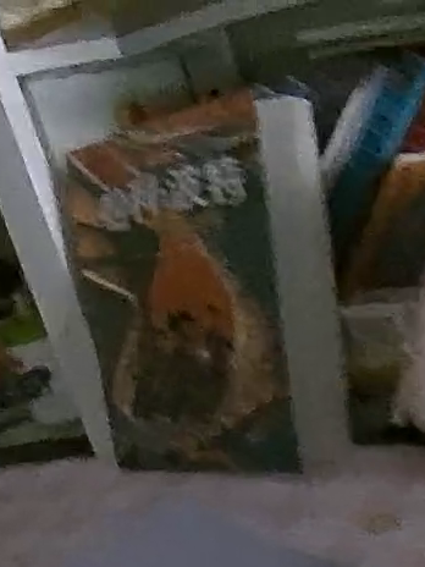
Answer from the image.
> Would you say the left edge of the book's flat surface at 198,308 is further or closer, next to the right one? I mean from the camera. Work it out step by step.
Normal (right, down, forward): (-0.69, 0.09, -0.72)
Result: Further.
